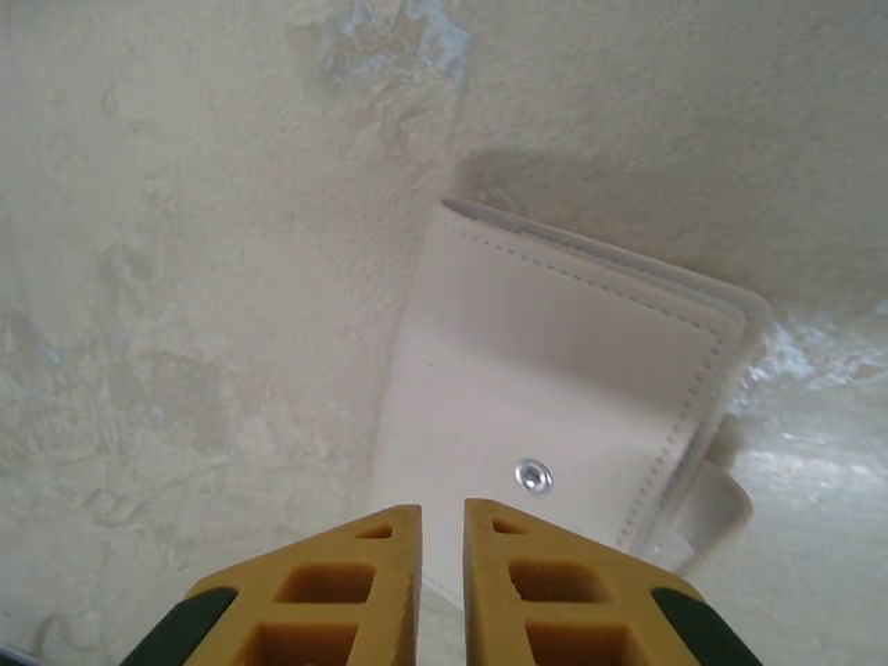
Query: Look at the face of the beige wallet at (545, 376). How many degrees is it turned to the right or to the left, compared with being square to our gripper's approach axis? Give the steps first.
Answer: Normal (right, down, forward): (-0.49, 0.25, -0.83)
Fingers: (0.01, -0.46, 0.89)
Result: 29° left
